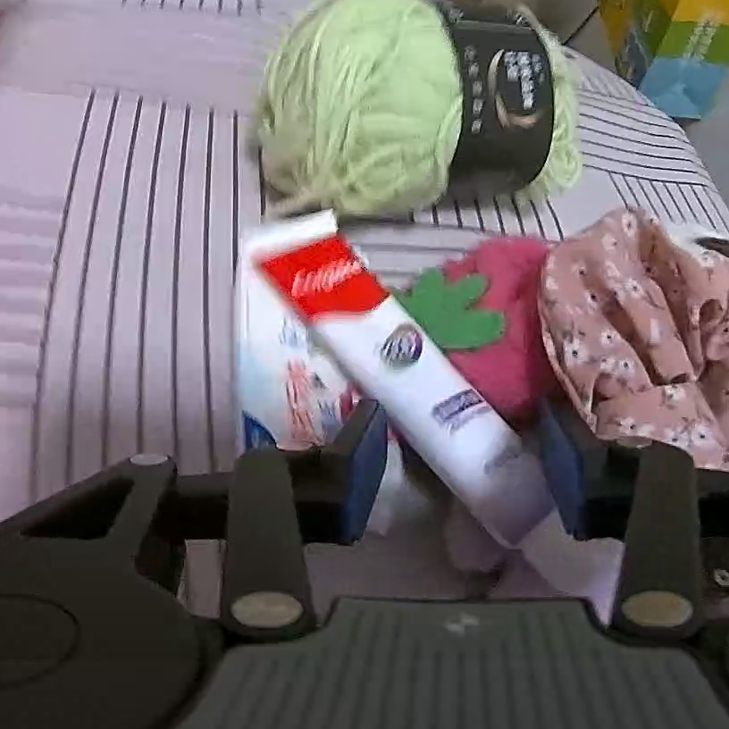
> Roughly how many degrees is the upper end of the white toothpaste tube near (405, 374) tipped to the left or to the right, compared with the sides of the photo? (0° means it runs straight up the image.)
39° left
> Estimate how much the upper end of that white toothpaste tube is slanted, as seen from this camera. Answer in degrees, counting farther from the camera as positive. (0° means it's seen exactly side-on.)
29
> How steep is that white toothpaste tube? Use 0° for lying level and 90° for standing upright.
11°
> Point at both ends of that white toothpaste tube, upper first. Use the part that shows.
(279, 214) and (536, 529)
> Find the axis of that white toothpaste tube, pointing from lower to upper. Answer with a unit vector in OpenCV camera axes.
(-0.53, -0.69, 0.49)
